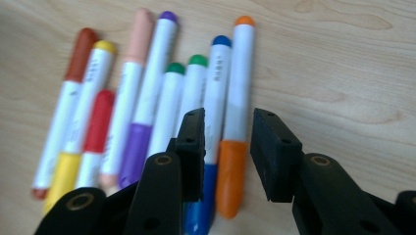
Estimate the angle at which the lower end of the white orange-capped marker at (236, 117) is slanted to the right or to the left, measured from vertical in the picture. Left by 6 degrees
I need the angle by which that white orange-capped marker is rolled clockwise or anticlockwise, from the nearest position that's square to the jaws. Clockwise by 8 degrees
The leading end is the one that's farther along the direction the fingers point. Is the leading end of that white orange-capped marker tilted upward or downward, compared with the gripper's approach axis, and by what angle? Up by 62 degrees
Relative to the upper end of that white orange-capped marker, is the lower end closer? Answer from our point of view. Yes
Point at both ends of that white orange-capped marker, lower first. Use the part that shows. (225, 217) and (246, 16)
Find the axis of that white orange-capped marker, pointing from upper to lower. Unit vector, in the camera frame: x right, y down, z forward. x=-0.12, y=0.98, z=-0.17
